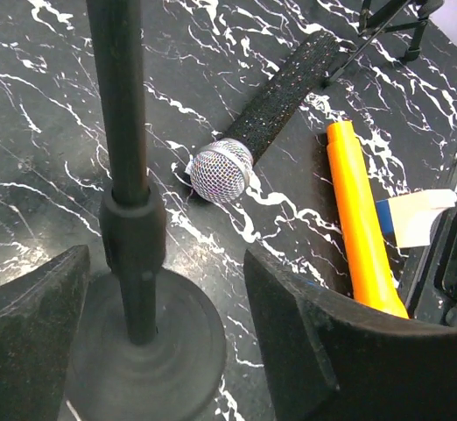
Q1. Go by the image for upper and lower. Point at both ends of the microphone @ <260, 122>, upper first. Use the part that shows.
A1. <330, 33> and <201, 196>

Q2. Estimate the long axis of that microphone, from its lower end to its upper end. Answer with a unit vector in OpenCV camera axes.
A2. (0.48, -0.68, 0.56)

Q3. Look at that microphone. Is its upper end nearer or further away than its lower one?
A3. Further away

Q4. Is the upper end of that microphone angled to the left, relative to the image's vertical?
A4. No

